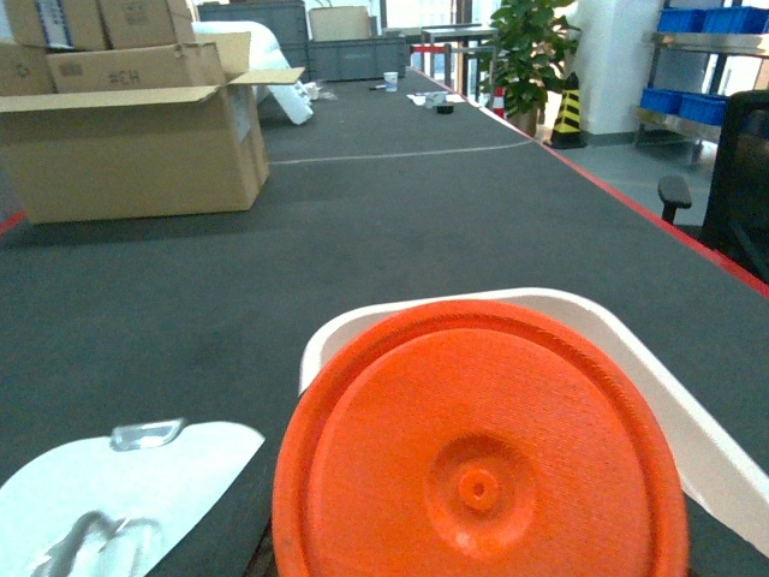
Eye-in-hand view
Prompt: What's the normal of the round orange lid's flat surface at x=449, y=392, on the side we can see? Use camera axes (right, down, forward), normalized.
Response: (-0.03, -0.20, -0.98)

